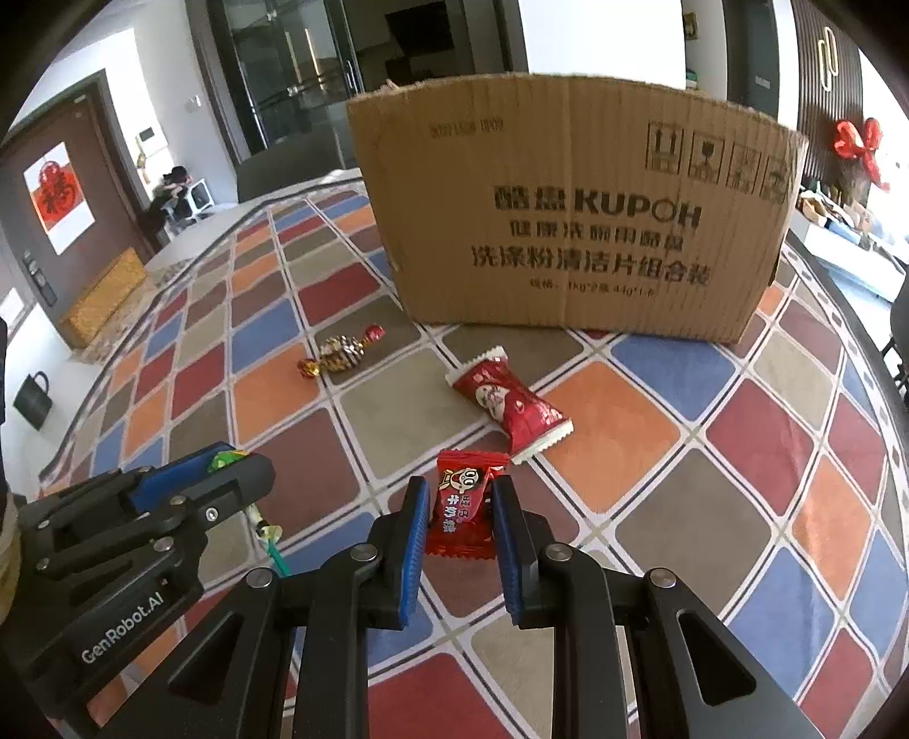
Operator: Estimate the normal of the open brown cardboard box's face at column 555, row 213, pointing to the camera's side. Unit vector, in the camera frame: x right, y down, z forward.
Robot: [-0.21, 0.76, -0.61]
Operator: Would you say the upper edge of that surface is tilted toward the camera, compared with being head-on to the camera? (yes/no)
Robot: yes
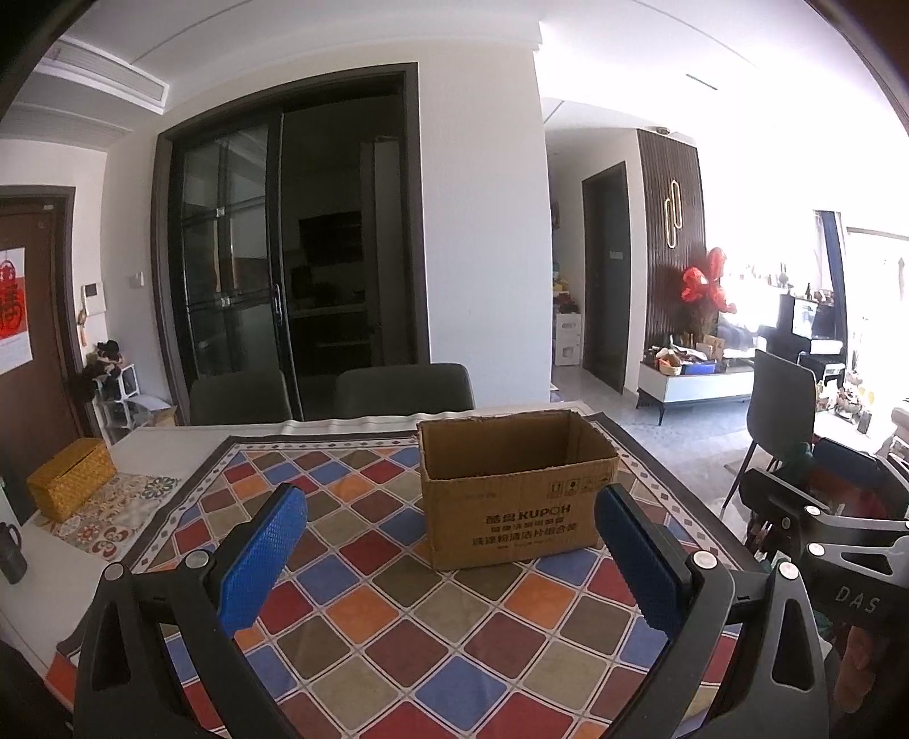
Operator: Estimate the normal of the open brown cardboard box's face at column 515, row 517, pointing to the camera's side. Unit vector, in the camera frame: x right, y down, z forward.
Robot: [0.11, 0.30, -0.95]
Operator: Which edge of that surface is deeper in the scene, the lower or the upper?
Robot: the lower edge
